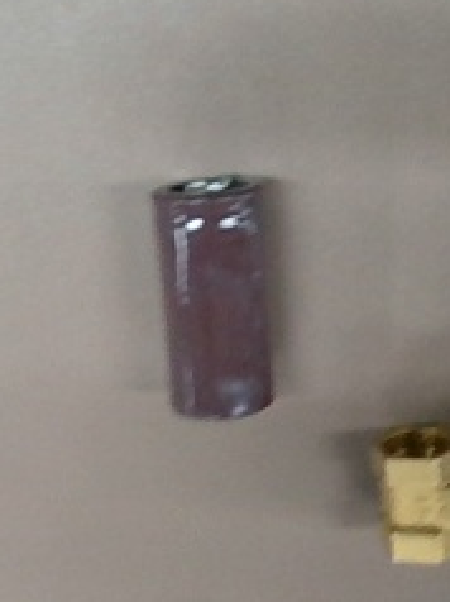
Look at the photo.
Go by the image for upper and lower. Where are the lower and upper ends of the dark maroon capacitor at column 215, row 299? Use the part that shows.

column 221, row 417 and column 209, row 177

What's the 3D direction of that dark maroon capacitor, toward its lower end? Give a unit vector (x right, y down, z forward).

x=0.05, y=0.97, z=0.24

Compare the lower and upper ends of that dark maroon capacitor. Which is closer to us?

The upper end

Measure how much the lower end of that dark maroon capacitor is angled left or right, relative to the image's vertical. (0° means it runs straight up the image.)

Right by 3 deg

